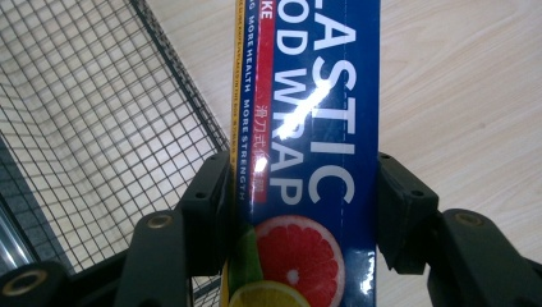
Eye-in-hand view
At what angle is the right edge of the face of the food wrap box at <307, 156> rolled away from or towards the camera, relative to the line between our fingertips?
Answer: 3 degrees away from the camera
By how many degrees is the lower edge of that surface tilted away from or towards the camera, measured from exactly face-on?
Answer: 6 degrees towards the camera
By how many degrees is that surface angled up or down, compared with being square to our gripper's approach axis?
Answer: 24 degrees up
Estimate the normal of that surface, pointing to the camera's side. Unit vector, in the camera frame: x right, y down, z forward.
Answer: [0.05, -0.12, -0.99]
